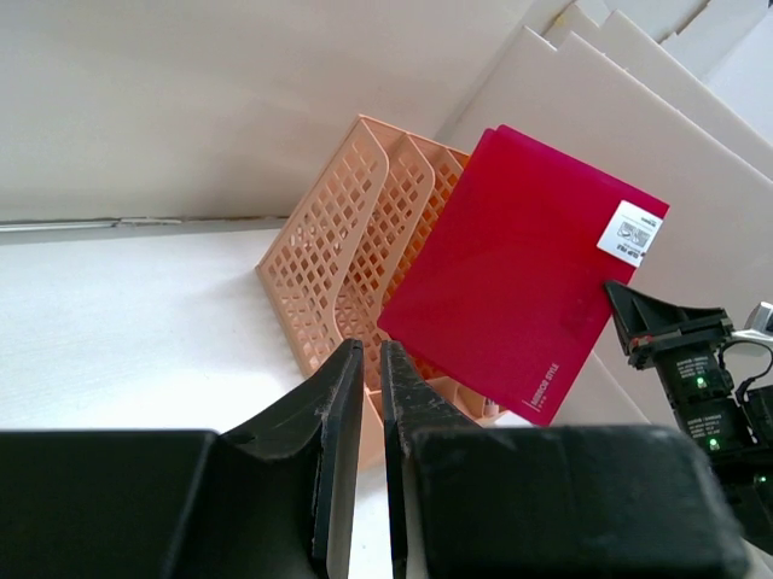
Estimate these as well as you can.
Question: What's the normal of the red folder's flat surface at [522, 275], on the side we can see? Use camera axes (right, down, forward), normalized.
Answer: (-0.25, -0.12, -0.96)

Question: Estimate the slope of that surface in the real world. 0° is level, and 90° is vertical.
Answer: 63°

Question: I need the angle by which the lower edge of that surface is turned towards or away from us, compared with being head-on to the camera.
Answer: 9° towards us

